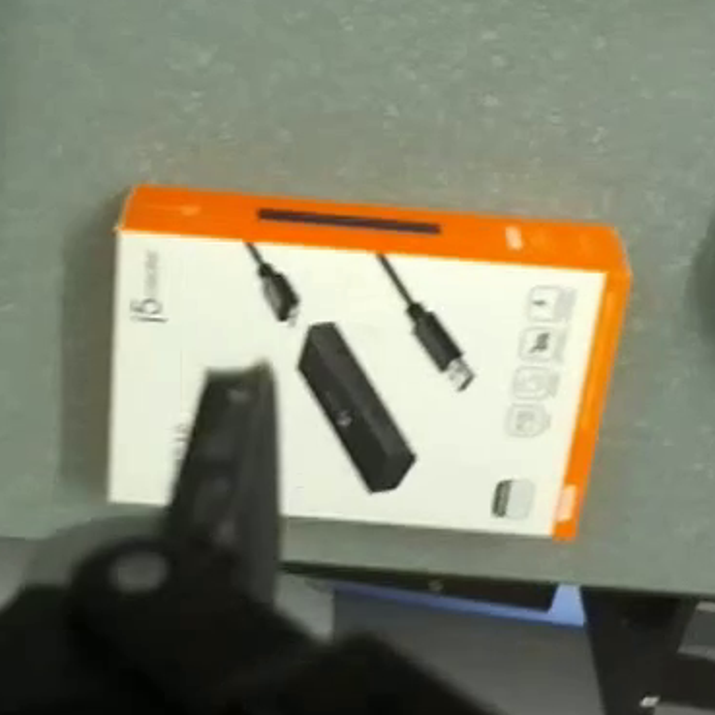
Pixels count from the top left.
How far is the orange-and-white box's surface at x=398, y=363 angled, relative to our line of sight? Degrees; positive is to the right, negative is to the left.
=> 1
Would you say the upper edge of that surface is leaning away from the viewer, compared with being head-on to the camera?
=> no
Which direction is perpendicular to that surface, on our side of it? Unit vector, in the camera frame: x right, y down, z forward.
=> (-0.01, 0.52, -0.86)
